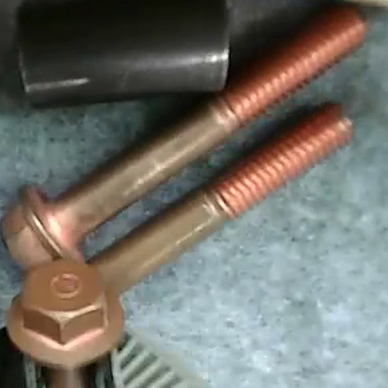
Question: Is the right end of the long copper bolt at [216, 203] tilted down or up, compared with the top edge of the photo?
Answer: up

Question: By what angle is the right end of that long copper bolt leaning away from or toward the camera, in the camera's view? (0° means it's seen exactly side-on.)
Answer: 2 degrees away

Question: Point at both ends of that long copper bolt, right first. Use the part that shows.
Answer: [348, 118] and [99, 278]

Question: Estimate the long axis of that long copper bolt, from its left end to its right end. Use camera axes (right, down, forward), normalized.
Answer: x=0.84, y=-0.55, z=0.01

